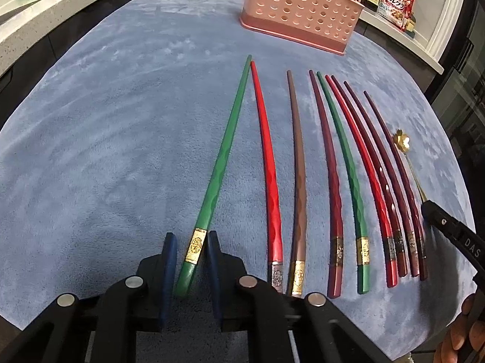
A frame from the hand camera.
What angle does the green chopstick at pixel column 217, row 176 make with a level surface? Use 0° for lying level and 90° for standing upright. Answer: 0°
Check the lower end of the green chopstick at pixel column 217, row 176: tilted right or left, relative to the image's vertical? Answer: Left
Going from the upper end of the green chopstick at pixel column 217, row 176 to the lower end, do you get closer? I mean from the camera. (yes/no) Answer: Yes
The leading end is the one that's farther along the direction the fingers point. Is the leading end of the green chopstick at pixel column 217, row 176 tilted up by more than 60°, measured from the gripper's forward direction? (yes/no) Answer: No
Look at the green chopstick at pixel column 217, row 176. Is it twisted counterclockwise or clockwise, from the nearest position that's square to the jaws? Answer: Clockwise
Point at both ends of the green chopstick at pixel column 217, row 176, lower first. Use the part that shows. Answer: column 179, row 296 and column 250, row 55
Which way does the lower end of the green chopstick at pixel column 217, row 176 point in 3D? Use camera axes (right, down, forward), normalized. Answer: (-0.18, 0.83, -0.53)
